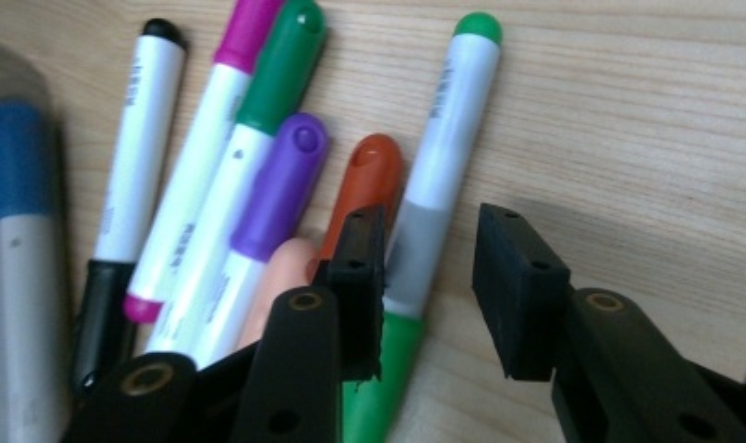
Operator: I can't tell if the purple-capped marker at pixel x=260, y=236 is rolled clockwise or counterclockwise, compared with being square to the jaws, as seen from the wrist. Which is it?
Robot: Clockwise.
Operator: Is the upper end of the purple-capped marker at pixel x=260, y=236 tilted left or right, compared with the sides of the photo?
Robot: Right.
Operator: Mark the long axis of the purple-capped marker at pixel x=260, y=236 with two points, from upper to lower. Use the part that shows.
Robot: x=316, y=118 and x=198, y=367
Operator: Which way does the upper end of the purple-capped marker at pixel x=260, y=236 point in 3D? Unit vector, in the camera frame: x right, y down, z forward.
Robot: (0.43, -0.90, -0.01)
